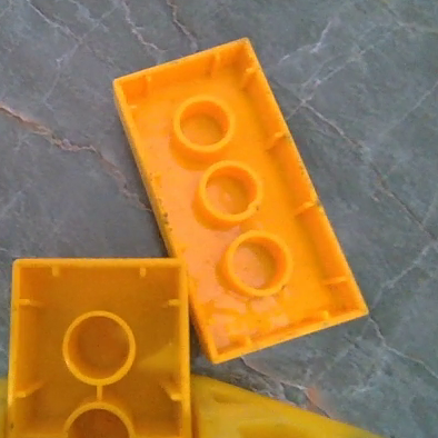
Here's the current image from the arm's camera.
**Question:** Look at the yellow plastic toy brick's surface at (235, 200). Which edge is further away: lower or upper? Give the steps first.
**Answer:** Normal (right, down, forward): (0.23, -0.23, -0.94)
Result: The upper edge

